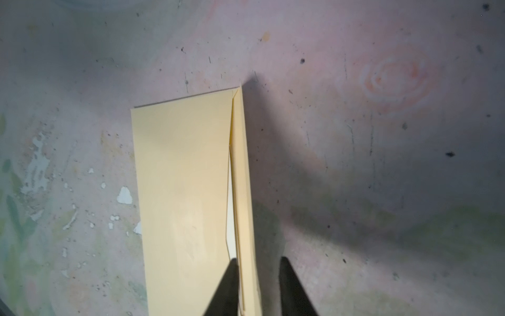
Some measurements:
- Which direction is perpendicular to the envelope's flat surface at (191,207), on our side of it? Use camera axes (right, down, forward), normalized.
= [-0.35, 0.01, -0.94]
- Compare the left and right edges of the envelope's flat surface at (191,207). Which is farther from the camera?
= The left edge.
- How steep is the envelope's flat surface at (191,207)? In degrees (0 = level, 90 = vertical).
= 2 degrees.
